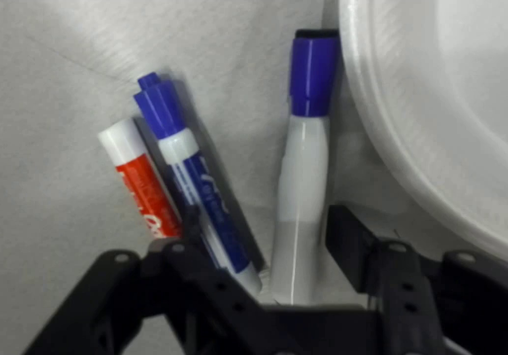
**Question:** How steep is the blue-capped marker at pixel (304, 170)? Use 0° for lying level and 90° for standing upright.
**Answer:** 1°

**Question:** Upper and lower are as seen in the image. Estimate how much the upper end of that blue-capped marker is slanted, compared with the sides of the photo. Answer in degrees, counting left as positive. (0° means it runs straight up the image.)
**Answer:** -5

